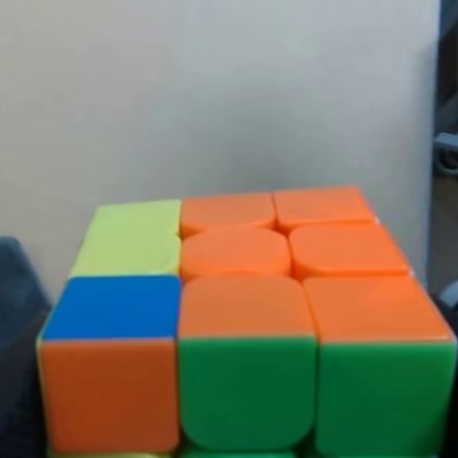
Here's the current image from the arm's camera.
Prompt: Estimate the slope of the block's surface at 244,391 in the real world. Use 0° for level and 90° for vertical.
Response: 39 degrees

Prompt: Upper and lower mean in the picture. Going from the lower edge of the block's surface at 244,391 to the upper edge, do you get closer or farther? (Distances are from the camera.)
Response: Closer

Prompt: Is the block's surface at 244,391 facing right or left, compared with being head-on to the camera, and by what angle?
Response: 1 degree right

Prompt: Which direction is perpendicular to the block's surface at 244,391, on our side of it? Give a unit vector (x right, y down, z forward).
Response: [0.00, 0.38, -0.92]

